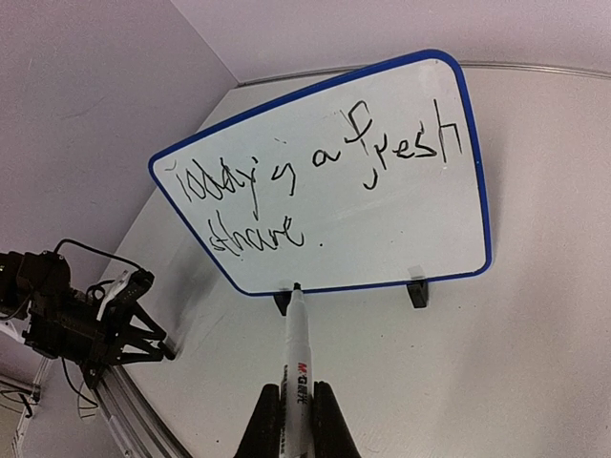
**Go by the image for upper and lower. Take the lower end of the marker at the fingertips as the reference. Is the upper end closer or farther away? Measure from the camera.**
farther away

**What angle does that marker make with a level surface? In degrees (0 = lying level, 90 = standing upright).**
25 degrees

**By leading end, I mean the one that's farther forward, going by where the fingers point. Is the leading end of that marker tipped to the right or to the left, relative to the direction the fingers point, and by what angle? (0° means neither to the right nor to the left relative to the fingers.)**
0 degrees

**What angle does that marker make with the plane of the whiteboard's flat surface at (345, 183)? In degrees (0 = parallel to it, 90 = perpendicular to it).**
67 degrees

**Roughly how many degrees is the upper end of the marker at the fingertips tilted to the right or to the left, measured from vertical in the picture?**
0 degrees

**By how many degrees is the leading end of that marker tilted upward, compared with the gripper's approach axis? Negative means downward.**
0

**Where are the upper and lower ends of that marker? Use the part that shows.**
(298, 283) and (297, 457)

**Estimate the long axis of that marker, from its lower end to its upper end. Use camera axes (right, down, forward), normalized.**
[-0.02, -0.43, 0.90]

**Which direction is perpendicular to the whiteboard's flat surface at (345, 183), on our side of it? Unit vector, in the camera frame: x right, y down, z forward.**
[-0.27, 0.64, -0.72]

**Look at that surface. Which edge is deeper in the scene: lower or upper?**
lower

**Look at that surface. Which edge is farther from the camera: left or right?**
left

